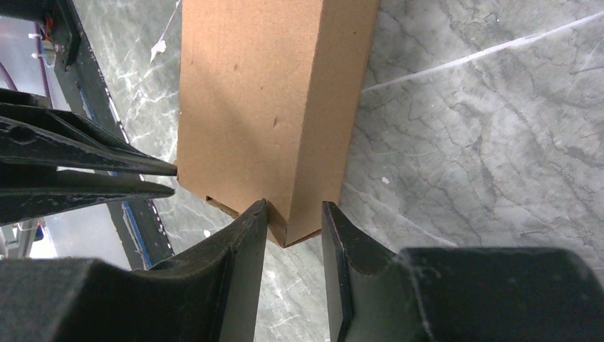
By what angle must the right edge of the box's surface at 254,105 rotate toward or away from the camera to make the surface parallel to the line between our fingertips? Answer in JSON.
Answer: {"turn": "away", "degrees": 36}
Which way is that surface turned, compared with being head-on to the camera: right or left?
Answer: left
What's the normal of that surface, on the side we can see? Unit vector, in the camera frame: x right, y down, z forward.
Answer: (-0.61, 0.16, -0.78)
